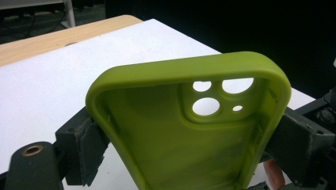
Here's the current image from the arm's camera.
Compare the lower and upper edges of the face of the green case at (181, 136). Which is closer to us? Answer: upper
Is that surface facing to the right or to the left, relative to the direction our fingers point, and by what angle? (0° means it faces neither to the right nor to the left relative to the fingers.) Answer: 3 deg right
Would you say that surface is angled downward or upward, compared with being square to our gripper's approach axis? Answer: down
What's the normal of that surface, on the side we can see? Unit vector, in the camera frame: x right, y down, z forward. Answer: x=0.04, y=0.52, z=-0.85
